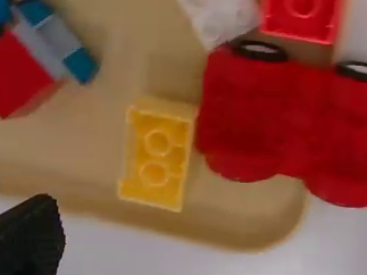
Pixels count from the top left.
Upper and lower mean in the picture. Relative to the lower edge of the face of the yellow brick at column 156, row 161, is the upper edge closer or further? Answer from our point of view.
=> closer
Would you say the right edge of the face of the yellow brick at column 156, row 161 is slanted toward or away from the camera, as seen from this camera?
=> toward
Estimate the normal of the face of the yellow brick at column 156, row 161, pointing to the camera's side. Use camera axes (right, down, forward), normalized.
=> [-0.29, 0.36, -0.89]
